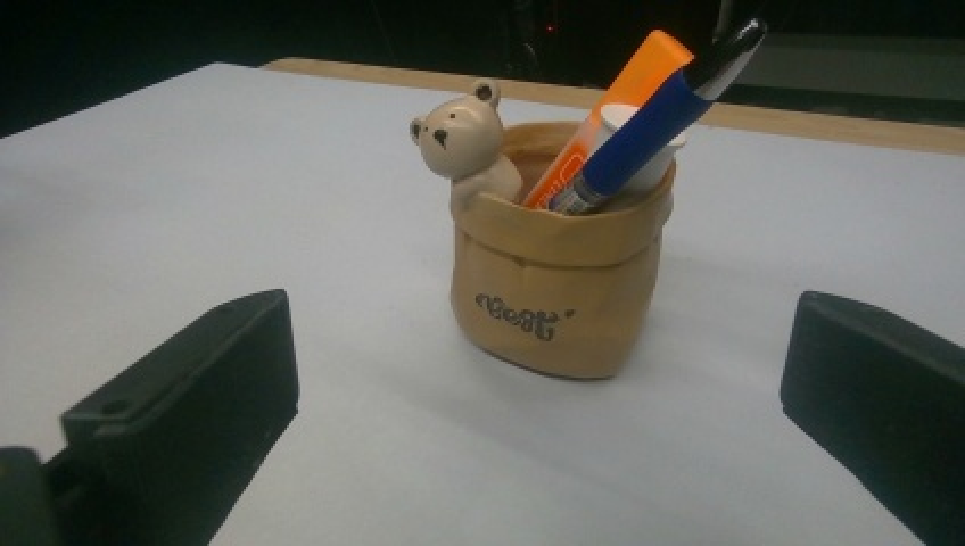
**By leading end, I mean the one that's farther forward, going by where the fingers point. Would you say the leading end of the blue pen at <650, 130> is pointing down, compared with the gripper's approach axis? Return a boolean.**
True

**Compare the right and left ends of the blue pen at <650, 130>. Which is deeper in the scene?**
The left end

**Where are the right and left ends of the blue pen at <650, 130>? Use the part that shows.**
<762, 22> and <558, 217>

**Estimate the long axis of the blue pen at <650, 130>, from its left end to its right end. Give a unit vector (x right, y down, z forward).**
[0.42, -0.43, -0.80]

